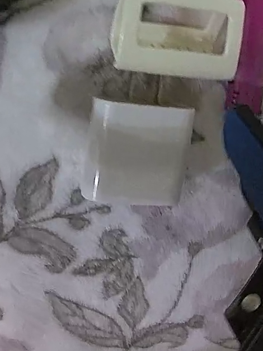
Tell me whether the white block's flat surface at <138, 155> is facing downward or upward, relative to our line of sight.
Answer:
down
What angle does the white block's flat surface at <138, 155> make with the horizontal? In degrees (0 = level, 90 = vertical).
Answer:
2 degrees
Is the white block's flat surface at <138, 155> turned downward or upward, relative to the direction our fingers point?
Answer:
up
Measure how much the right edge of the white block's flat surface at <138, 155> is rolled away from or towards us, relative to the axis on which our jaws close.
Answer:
away by 2 degrees
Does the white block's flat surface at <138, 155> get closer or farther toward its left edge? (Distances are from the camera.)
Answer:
closer
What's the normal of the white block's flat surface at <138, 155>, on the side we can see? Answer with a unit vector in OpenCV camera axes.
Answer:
(0.16, 0.34, -0.93)
